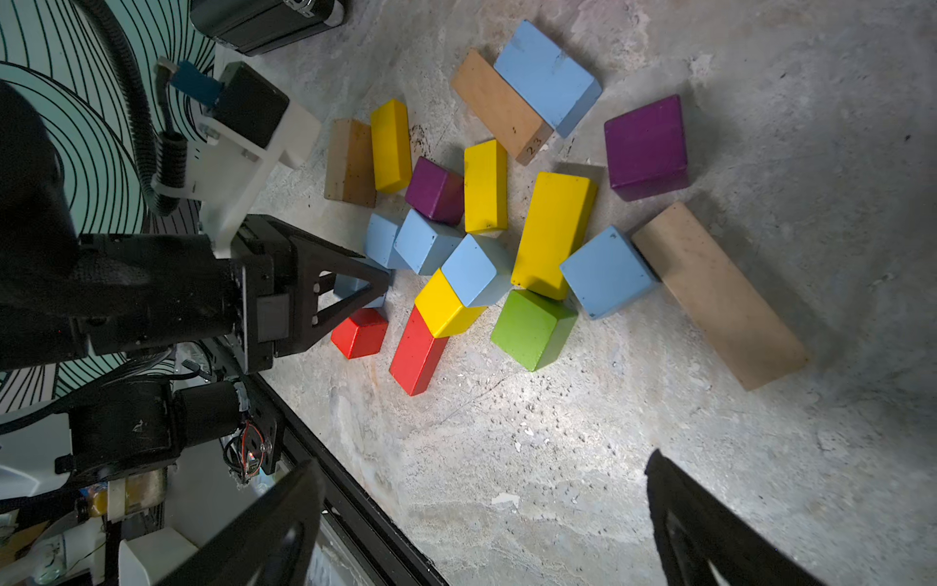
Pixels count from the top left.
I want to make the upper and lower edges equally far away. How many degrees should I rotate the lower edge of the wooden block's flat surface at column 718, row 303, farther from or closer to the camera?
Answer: Turn it 3° closer to the camera
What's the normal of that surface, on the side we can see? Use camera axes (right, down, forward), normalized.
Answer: (-0.61, 0.03, -0.79)
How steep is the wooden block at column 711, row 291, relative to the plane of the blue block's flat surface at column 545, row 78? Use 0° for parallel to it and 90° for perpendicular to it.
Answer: 1°
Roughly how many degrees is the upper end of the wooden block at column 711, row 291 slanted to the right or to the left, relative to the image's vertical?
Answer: 38° left
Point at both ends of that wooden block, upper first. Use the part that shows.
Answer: column 653, row 218 and column 779, row 377
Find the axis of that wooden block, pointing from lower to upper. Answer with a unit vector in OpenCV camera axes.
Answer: (-0.47, -0.82, 0.32)
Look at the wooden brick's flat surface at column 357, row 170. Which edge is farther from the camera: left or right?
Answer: Right
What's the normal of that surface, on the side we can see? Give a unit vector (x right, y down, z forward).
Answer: (0.77, 0.23, -0.59)
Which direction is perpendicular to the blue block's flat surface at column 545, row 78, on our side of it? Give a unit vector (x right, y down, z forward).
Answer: (-0.60, 0.01, -0.80)
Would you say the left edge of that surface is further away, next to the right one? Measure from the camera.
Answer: Yep
